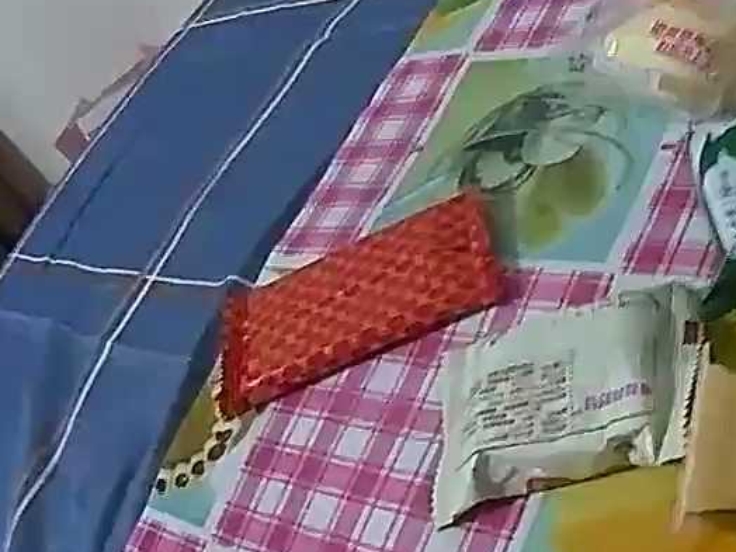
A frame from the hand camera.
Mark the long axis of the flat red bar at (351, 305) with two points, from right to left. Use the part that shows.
(502, 238) and (205, 378)
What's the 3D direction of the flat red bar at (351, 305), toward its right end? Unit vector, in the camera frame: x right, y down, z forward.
(0.87, -0.39, -0.31)
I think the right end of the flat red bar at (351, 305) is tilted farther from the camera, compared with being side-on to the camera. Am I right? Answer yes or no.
No.
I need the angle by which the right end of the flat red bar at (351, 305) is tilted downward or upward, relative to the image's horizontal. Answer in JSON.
{"direction": "up", "degrees": 25}
